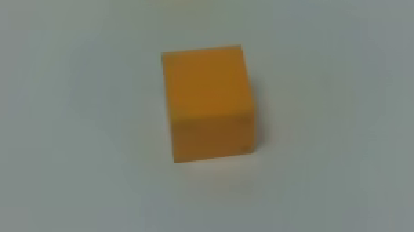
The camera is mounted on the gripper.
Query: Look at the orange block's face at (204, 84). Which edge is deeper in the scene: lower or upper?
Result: the upper edge
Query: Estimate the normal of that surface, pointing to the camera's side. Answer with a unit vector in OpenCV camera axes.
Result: x=-0.01, y=-0.55, z=-0.84
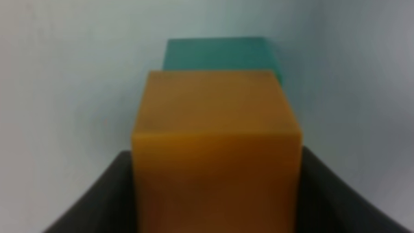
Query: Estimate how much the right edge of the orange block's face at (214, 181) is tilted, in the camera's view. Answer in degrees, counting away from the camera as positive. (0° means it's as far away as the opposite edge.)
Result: 5
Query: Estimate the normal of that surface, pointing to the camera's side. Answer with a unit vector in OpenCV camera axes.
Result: x=0.06, y=0.43, z=-0.90
